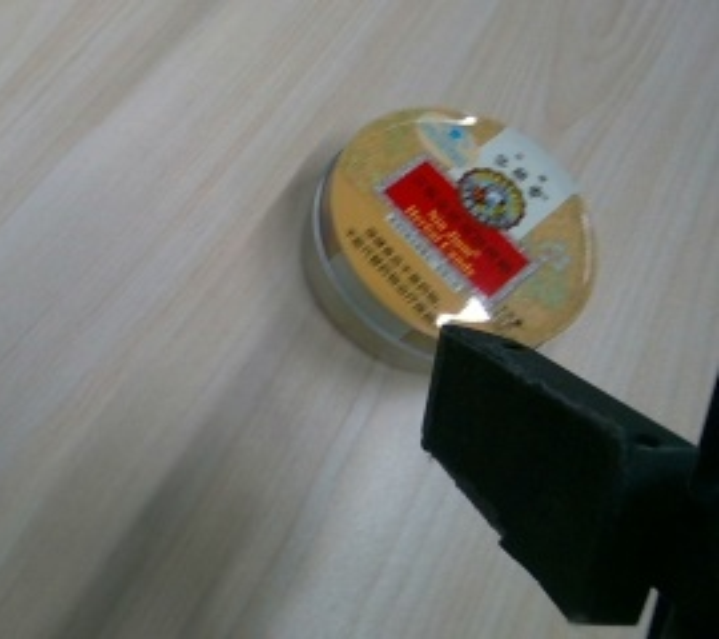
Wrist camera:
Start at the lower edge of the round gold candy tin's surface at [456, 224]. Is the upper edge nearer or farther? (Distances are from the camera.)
farther
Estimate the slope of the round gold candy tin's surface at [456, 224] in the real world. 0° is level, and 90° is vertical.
0°
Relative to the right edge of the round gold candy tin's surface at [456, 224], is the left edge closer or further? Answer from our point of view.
closer
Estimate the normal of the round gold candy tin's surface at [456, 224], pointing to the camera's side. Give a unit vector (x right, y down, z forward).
[0.40, -0.35, -0.85]
